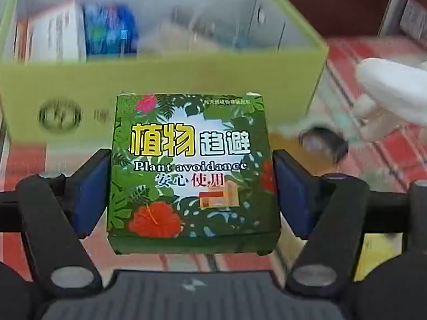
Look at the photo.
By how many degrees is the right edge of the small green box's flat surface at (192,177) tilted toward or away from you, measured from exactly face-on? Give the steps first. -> Normal (right, down, forward): (0.10, -0.45, -0.89)
Result: 3° away from me.
